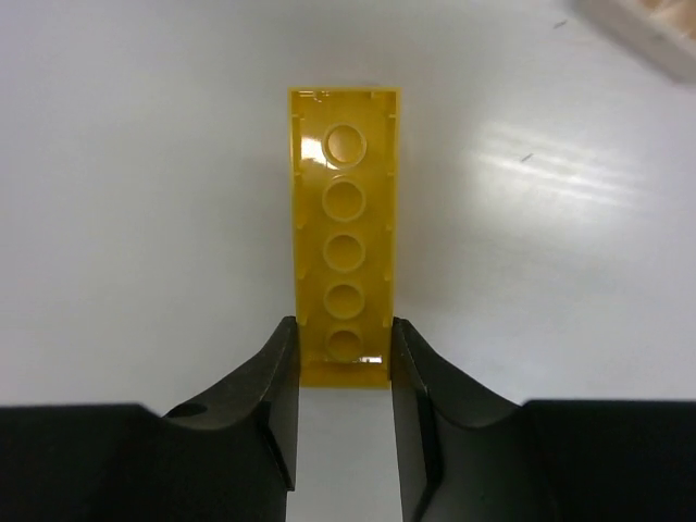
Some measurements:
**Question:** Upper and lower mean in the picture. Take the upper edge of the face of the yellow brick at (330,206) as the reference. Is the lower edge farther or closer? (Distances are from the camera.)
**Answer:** Farther.

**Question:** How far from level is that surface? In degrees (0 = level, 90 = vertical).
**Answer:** 8 degrees.

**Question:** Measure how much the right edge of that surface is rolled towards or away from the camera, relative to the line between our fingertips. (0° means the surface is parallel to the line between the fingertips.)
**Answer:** 1 degree towards.

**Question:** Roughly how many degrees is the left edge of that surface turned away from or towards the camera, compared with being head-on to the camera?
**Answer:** 4 degrees away.

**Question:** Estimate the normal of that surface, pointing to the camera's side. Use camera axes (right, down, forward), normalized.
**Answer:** x=-0.03, y=0.27, z=-0.96

